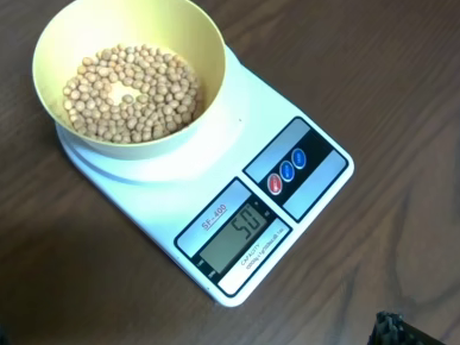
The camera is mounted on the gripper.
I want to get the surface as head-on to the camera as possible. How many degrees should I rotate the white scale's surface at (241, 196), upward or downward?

turn it 19 deg downward

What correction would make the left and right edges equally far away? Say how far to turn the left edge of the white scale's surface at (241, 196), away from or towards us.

turn it 15 deg away from us

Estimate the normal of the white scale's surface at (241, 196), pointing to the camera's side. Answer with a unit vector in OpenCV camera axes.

(0.21, -0.37, -0.90)

